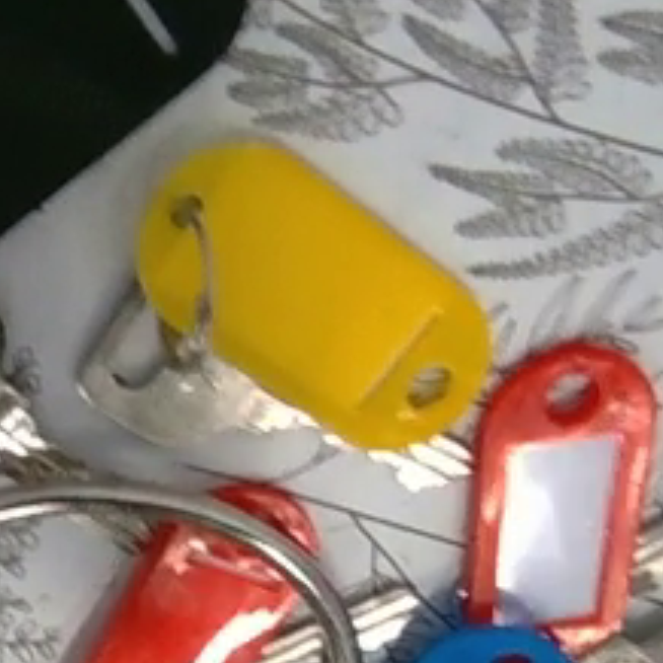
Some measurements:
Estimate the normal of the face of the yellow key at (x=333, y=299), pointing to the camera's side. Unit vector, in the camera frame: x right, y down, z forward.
(0.37, 0.38, -0.85)
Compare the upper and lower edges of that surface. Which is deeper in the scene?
The lower edge.
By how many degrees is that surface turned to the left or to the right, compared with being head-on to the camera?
24 degrees to the right.
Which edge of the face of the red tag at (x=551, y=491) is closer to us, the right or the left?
The left edge.
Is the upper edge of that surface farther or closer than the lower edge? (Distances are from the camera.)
Closer.
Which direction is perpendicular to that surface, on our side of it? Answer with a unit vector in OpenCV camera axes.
(0.28, 0.41, -0.87)
